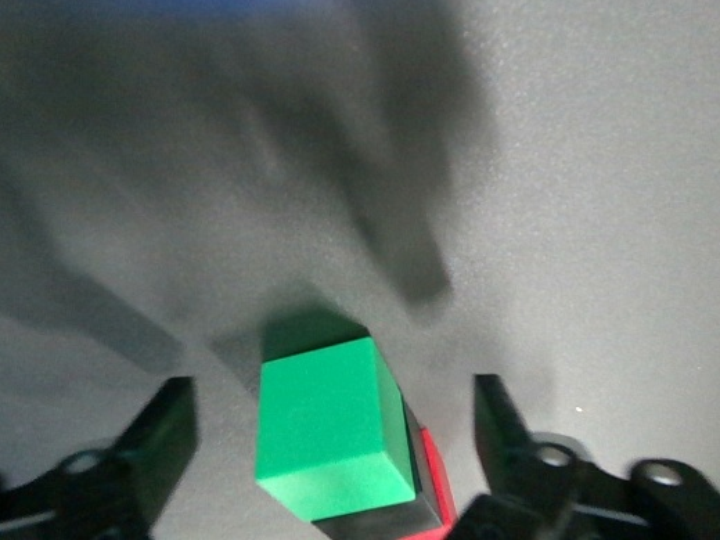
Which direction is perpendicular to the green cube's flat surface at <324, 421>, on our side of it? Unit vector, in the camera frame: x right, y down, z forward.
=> x=-0.26, y=-0.70, z=-0.67
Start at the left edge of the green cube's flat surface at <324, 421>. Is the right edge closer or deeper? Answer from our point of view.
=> closer
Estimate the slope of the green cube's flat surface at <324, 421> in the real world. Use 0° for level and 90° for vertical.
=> 85 deg
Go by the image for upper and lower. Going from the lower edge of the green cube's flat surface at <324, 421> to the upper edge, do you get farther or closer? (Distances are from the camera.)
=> farther
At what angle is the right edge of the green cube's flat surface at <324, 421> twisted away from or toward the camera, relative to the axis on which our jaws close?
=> 14 deg toward
